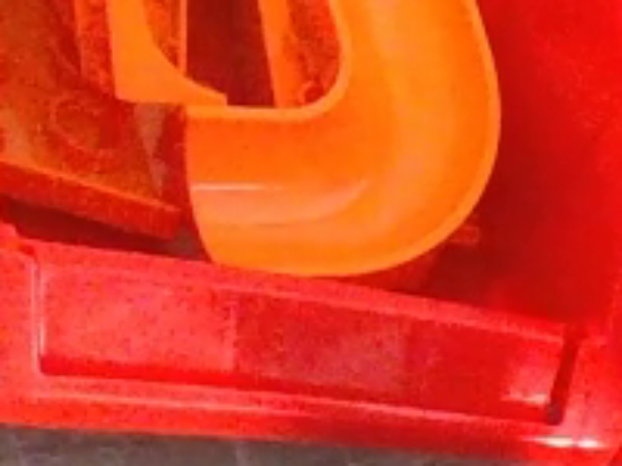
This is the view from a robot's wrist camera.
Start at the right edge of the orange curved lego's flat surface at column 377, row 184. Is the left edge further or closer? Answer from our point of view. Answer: closer
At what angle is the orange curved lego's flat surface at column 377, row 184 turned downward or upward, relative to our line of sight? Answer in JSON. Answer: {"direction": "up", "degrees": 31}
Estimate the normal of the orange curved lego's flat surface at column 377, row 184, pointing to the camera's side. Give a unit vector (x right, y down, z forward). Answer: x=0.14, y=-0.48, z=-0.86
